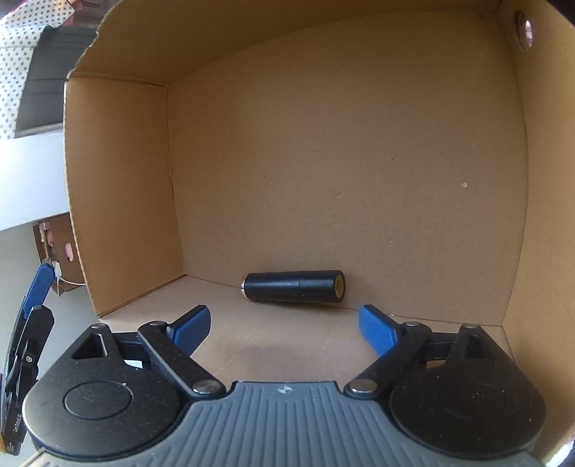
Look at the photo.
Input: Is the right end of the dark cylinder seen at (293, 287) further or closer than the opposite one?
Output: Closer
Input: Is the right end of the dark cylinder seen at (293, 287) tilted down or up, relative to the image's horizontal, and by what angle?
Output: Up by 1°
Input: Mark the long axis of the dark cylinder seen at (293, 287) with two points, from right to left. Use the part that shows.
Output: (345, 285) and (241, 288)
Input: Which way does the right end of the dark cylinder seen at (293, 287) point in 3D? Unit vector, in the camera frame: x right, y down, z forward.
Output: x=0.91, y=-0.10, z=-0.39
